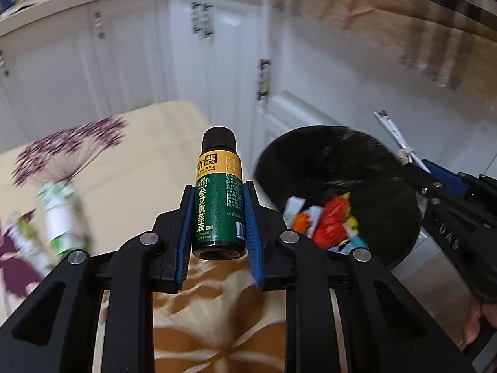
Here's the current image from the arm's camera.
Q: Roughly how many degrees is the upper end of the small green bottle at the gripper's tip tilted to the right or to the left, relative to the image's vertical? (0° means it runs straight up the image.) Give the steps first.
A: Ends: upper (219, 126); lower (221, 259)
Result: 1 deg to the left
